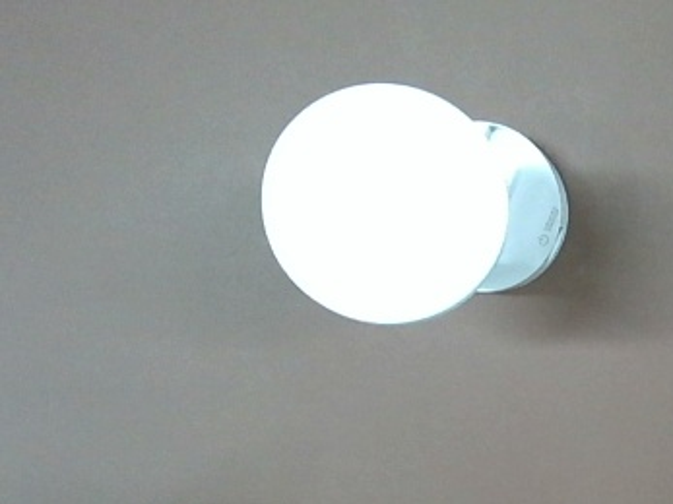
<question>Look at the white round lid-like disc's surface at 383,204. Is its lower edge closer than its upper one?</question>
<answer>yes</answer>
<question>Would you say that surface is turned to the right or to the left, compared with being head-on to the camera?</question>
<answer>to the left</answer>
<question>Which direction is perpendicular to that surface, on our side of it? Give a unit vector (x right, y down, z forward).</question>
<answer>[-0.27, -0.16, -0.95]</answer>
